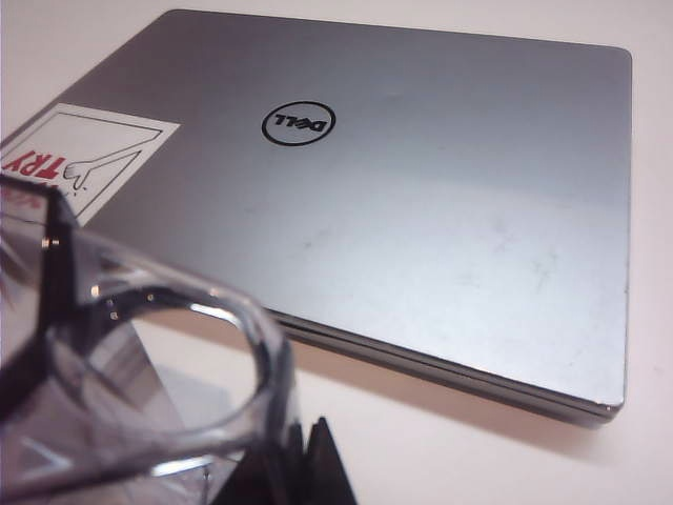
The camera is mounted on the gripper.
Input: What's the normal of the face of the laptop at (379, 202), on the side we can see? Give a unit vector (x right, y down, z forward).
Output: [-0.10, -0.64, -0.76]
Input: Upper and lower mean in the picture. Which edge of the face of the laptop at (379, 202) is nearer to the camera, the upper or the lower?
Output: The lower edge.
